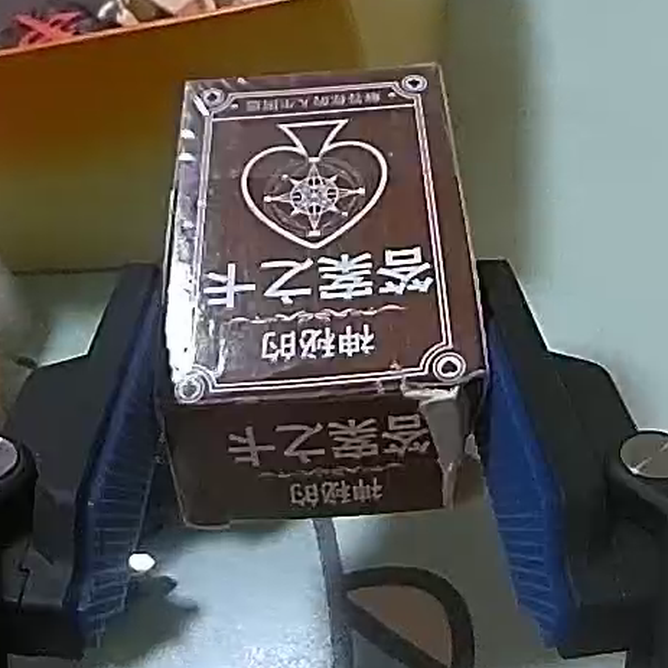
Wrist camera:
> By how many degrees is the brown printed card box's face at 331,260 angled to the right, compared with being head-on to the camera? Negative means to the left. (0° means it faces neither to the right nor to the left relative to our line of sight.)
-4
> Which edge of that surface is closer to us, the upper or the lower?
Lower
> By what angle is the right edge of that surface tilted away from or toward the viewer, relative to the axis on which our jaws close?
Toward by 5 deg
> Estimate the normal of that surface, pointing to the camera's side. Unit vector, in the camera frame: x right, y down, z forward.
[-0.06, -0.48, -0.88]
